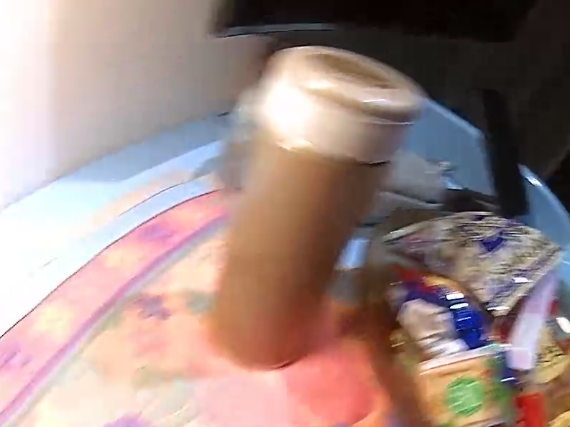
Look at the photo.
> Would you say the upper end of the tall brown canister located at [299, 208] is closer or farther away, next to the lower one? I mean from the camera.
closer
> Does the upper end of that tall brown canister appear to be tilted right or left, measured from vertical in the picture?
right
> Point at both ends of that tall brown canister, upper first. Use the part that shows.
[347, 51] and [258, 369]
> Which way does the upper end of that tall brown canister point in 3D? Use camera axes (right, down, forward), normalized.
(0.19, -0.79, -0.59)
